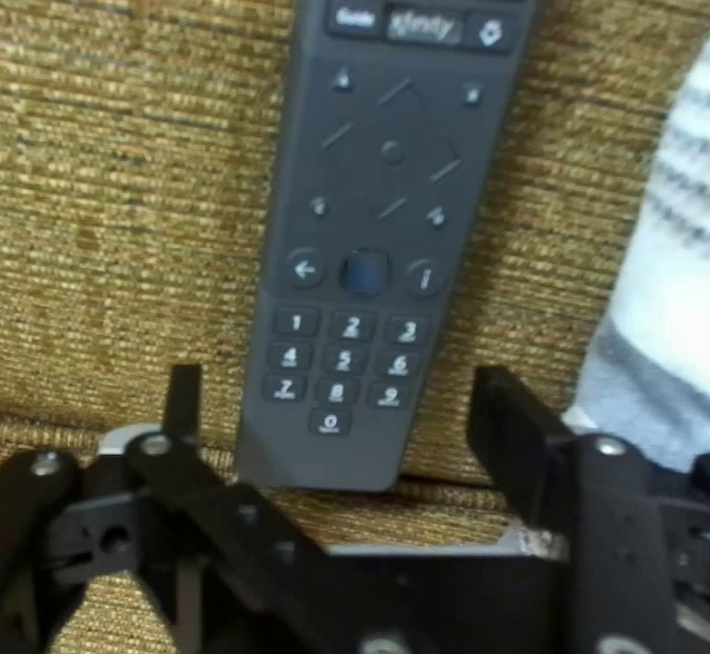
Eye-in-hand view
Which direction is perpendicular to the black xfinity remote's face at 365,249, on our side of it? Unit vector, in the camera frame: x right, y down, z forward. [0.17, 0.49, -0.86]
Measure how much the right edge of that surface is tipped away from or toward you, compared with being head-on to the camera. 12 degrees away from me
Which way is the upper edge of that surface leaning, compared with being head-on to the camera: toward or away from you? Toward me
